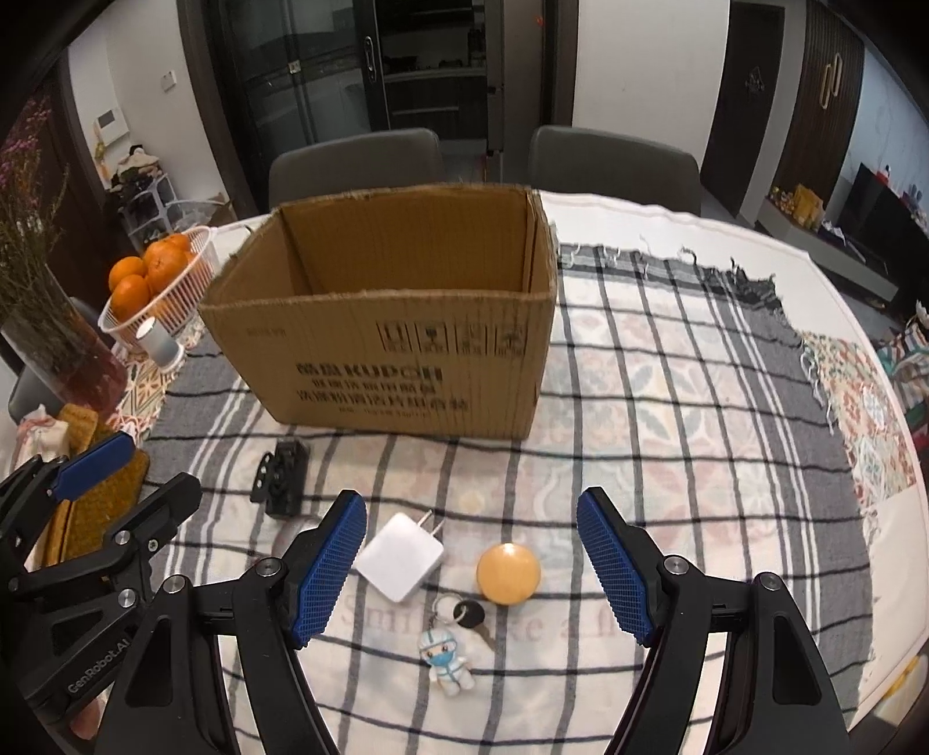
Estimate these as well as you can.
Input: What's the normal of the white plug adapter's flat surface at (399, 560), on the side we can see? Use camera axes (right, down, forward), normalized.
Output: (-0.05, -0.60, -0.80)
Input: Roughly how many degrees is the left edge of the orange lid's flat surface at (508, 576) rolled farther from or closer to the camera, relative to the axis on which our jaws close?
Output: 3° farther from the camera.
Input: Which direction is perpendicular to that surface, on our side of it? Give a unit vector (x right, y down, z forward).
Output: (-0.06, -0.59, -0.81)
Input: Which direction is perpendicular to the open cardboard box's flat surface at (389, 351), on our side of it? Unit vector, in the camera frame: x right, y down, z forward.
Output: (-0.09, 0.80, -0.59)
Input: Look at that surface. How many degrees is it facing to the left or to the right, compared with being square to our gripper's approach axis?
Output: 6° to the left.
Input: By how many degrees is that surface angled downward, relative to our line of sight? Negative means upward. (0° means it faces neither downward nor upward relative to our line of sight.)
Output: 51
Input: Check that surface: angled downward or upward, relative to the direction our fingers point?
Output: Downward.
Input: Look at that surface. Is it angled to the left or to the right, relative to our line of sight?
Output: To the left.
